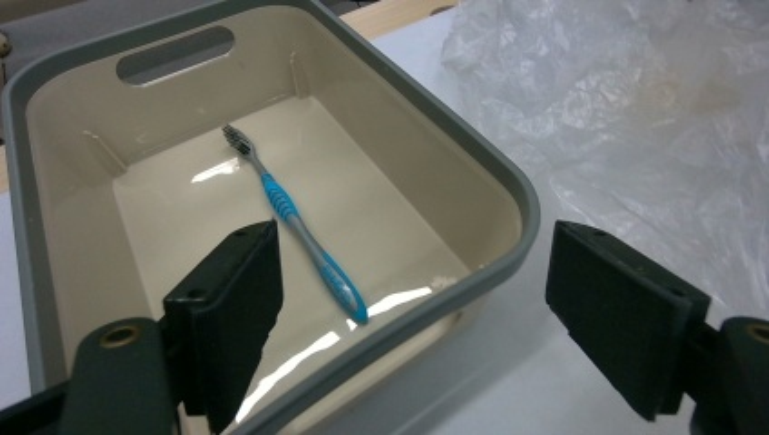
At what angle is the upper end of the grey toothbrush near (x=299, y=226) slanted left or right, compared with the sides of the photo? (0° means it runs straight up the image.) 34 degrees left
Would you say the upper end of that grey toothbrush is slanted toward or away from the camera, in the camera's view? away
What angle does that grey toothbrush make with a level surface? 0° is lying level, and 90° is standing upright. 0 degrees
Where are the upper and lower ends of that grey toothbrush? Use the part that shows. (x=229, y=123) and (x=365, y=323)
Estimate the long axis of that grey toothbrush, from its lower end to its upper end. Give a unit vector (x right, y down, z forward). x=-0.57, y=-0.67, z=0.49
